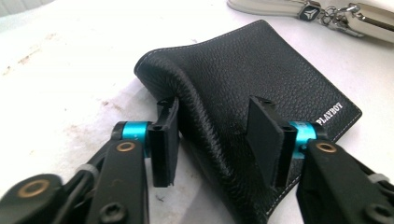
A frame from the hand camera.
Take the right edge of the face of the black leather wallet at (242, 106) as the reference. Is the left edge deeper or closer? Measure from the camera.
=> Closer.
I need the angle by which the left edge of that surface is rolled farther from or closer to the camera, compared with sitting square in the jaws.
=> 13° closer to the camera.
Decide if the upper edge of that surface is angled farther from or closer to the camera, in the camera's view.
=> Farther from the camera.
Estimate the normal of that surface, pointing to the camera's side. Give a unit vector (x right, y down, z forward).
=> [0.23, -0.47, -0.85]
